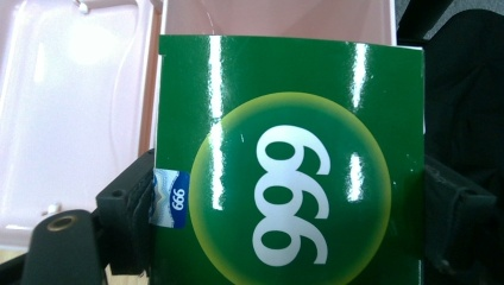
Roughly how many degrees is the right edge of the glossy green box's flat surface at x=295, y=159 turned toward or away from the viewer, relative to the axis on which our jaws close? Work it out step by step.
Normal (right, down, forward): [0.00, -0.03, -1.00]
Line between the fingertips: [1.00, 0.01, 0.00]
Result: 0 degrees

